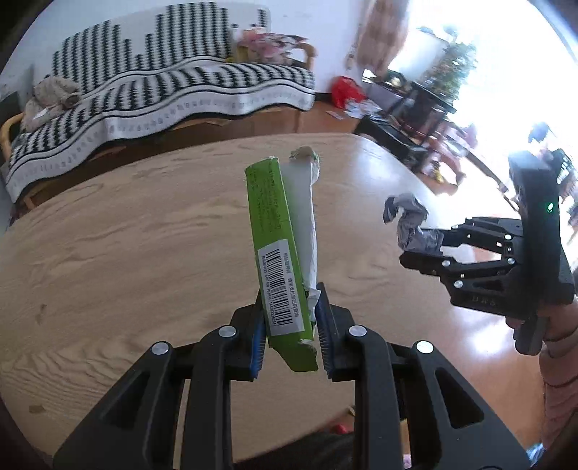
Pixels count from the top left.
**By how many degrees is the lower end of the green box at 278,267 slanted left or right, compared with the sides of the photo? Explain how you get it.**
Ends: lower 297,374; upper 261,158
Result: 9 degrees right

